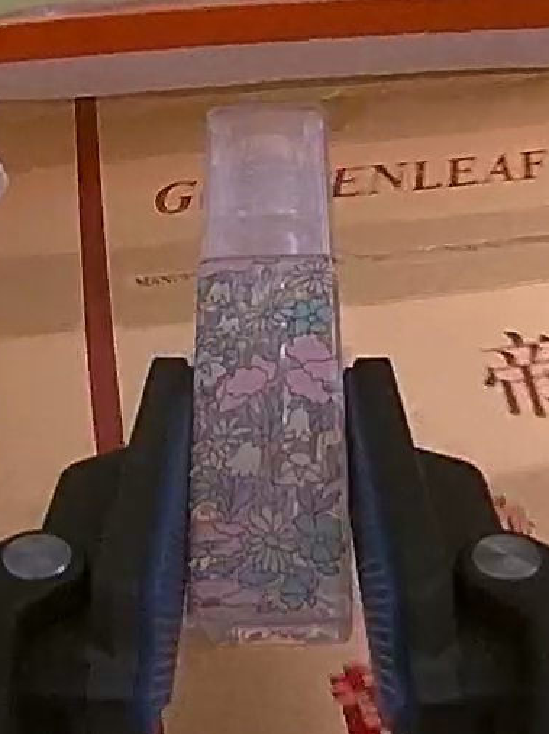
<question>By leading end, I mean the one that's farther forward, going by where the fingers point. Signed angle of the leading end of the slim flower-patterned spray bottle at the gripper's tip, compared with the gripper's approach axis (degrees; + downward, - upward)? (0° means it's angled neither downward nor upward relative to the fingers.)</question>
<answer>-40</answer>
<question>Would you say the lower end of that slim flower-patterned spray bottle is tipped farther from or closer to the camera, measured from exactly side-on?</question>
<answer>closer to the camera</answer>
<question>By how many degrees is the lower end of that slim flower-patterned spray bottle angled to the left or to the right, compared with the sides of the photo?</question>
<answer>0°</answer>
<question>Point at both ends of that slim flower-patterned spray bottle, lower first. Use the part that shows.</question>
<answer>(266, 645) and (270, 104)</answer>
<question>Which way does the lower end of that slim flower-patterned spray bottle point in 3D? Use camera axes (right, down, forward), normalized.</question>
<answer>[0.00, 0.93, -0.36]</answer>
